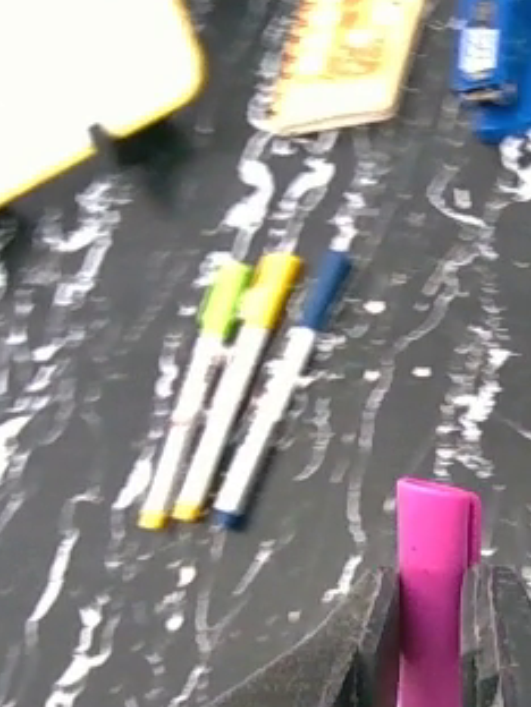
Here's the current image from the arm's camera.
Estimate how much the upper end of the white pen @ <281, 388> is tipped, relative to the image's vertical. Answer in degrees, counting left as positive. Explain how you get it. Ends: upper <342, 251>; lower <220, 525>
Result: -24
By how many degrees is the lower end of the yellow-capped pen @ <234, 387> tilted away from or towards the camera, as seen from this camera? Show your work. Ends: lower <184, 522>; upper <284, 252>
Axis, upper to lower (right, down, forward): x=-0.34, y=0.90, z=-0.28
Result: 14 deg towards the camera.
